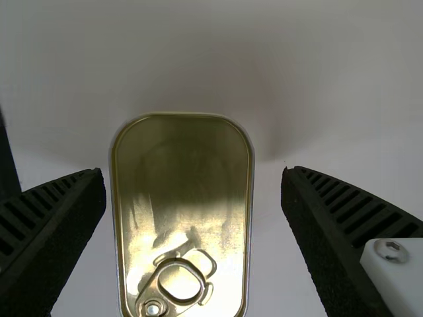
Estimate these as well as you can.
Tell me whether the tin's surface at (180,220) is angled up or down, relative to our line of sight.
Down
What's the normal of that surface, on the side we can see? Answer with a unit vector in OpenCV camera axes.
[0.05, 0.21, -0.98]
